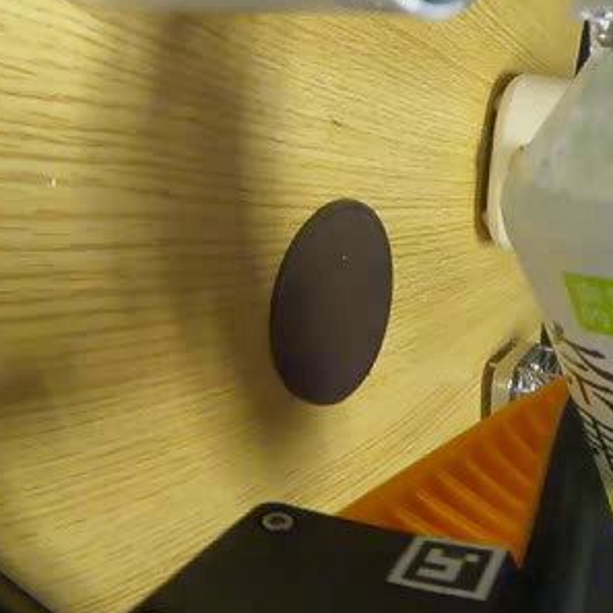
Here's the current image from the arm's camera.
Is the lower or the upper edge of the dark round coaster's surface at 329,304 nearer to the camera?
the upper edge

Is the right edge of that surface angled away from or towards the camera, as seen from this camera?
away from the camera

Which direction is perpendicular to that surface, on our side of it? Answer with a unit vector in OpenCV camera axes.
(0.82, 0.20, -0.54)

